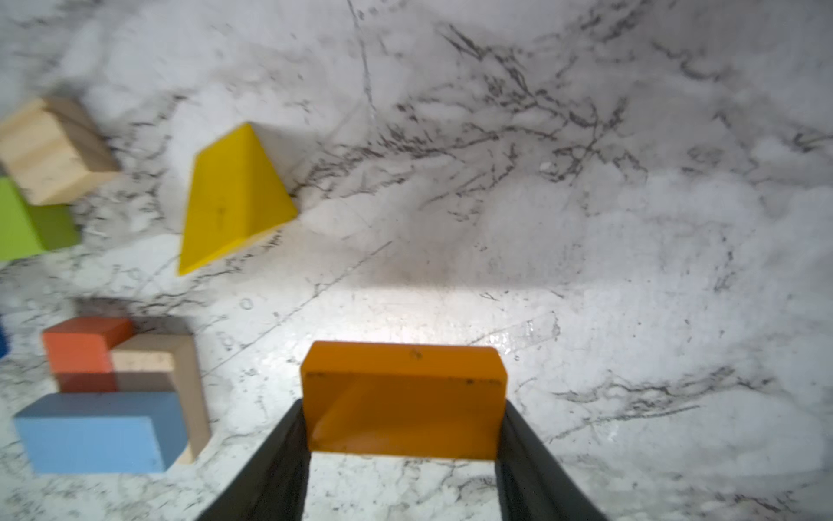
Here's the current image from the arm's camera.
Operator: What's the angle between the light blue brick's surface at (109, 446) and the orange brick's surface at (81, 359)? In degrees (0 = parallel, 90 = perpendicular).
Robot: 1 degree
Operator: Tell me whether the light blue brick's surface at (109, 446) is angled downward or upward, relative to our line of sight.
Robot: downward
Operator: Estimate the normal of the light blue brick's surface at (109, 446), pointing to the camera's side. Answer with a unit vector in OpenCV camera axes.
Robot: (0.02, 0.27, -0.96)
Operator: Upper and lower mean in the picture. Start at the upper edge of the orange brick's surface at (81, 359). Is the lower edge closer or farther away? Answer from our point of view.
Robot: farther away
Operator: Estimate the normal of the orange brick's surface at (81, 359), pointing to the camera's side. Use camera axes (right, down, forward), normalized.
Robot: (0.01, 0.26, -0.97)
